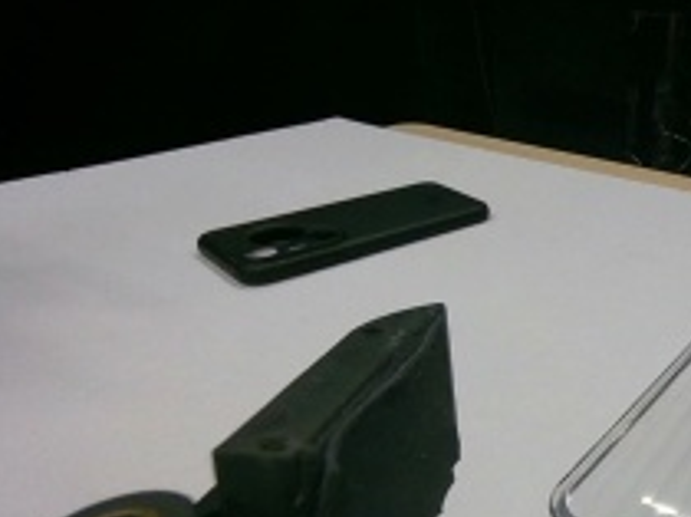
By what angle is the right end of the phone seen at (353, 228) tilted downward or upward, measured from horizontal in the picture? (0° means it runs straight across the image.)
15 degrees up
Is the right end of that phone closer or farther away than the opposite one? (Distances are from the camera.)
farther away
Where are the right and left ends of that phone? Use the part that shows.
(483, 193) and (206, 269)
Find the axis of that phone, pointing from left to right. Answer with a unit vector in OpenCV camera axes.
[0.87, -0.30, 0.39]
